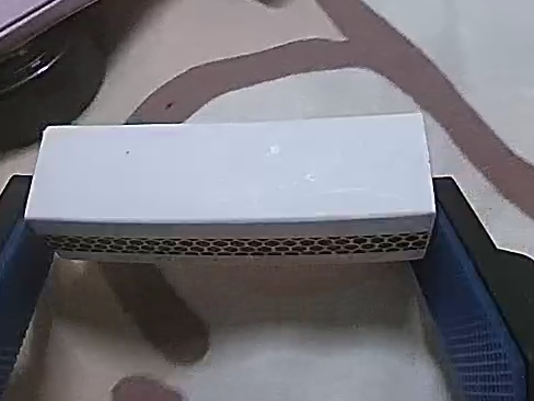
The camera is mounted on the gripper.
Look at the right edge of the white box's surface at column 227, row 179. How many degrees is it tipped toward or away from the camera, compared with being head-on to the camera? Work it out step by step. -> Normal (right, down, forward): x=-0.08, y=-0.42, z=-0.90
Result: toward the camera by 8 degrees
